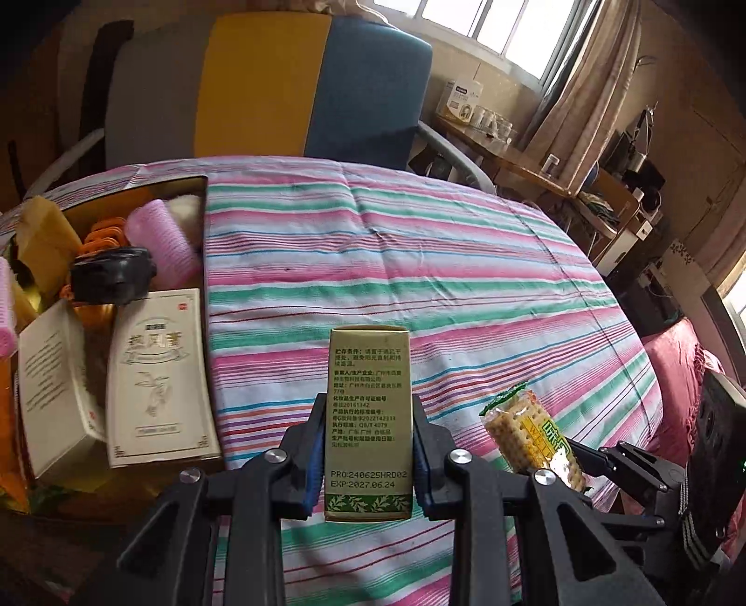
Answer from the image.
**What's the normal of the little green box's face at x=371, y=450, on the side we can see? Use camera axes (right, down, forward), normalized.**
[0.08, -0.49, -0.87]

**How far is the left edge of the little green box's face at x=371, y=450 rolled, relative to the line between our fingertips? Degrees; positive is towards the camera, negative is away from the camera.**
3

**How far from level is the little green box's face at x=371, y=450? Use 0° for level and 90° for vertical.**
16 deg.

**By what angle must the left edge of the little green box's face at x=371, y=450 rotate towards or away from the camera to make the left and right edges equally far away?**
Turn it away from the camera by 5 deg.

